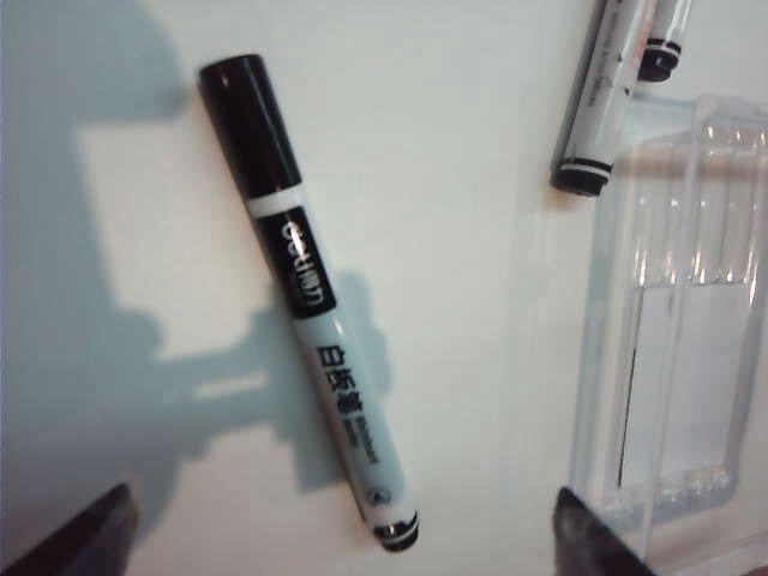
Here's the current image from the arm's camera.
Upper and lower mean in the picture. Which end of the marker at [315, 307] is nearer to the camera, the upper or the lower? Upper.
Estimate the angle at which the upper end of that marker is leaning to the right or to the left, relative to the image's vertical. 20 degrees left.
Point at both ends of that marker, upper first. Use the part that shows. [223, 60] and [403, 549]
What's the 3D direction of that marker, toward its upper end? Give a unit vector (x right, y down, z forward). x=-0.30, y=-0.91, z=-0.27
